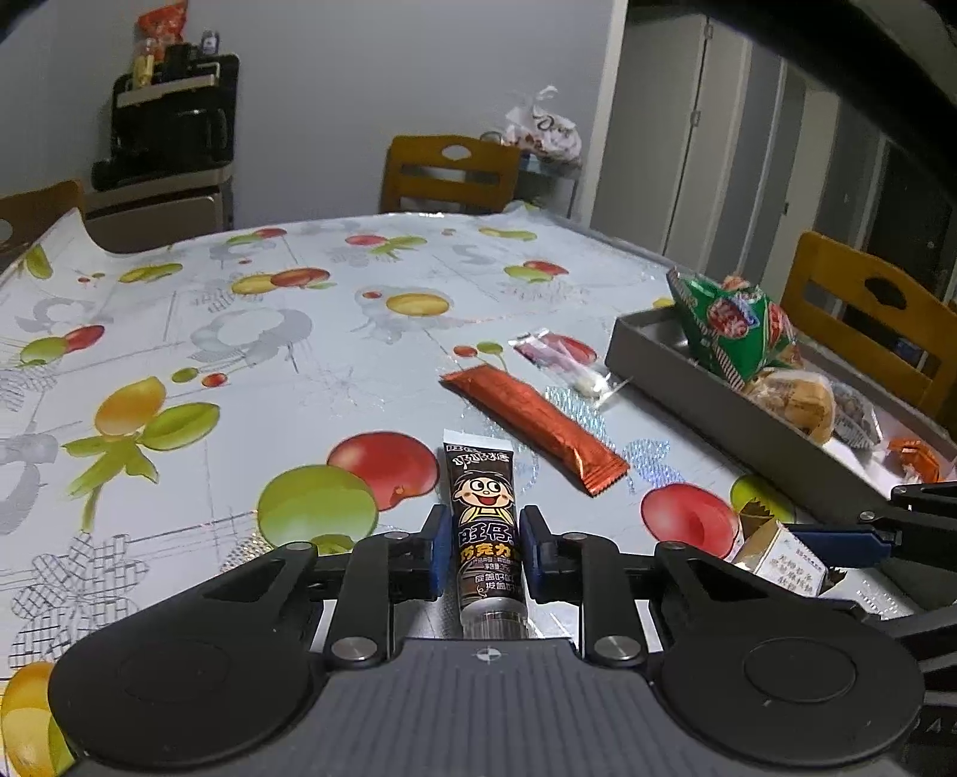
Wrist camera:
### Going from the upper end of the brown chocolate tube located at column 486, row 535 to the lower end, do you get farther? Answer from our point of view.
no

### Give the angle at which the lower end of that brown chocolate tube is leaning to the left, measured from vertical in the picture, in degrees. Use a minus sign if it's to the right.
-7

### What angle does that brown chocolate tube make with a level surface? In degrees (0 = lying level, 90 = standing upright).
2 degrees

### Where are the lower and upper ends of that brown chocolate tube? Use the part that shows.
column 500, row 642 and column 473, row 427

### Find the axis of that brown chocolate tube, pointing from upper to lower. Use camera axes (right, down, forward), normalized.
[0.08, 0.52, -0.85]

